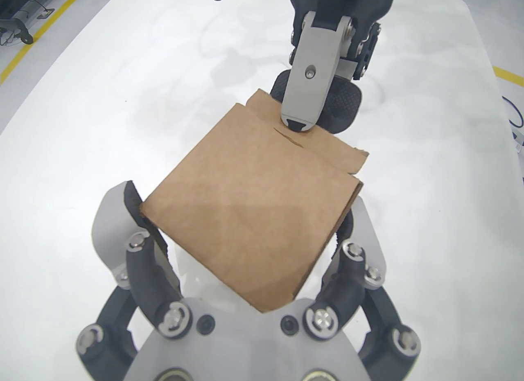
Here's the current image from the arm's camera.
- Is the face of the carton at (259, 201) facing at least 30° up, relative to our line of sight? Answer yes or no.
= no
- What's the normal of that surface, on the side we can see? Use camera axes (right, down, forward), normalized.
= [0.10, -0.31, -0.95]
